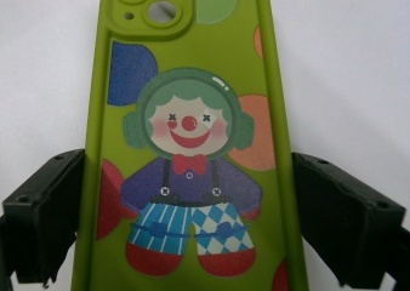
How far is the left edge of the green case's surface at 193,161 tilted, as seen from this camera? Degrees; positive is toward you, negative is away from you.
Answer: 6
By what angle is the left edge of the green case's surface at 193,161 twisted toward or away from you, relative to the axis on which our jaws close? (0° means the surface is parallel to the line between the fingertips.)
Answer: 1° away from me
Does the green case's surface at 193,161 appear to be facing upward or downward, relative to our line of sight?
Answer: Upward
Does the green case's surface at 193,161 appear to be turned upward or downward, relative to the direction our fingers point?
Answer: Upward
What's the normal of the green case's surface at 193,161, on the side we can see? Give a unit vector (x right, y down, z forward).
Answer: [0.14, -0.31, -0.94]
